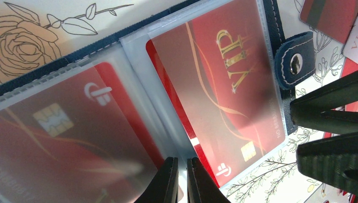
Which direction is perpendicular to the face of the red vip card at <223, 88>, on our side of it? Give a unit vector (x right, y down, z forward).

(0.35, 0.25, -0.90)

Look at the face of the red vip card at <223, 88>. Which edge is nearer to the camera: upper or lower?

the upper edge

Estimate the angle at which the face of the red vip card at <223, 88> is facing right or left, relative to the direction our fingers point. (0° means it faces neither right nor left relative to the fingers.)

right by 22 degrees

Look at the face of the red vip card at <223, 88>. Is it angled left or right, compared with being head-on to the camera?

right

